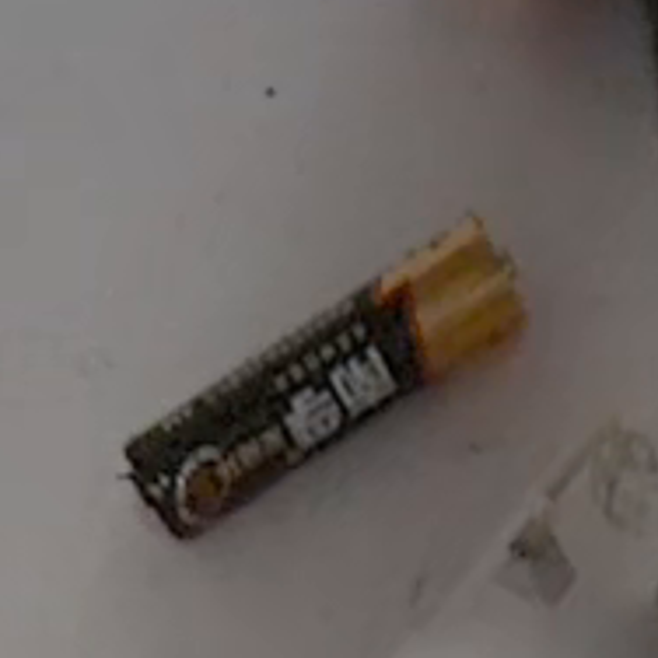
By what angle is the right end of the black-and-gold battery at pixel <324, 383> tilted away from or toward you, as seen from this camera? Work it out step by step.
Ends: right <511, 261>; left <138, 504>
Axis, left to right (right, down, forward): x=0.86, y=-0.51, z=-0.03
Result: 2° toward
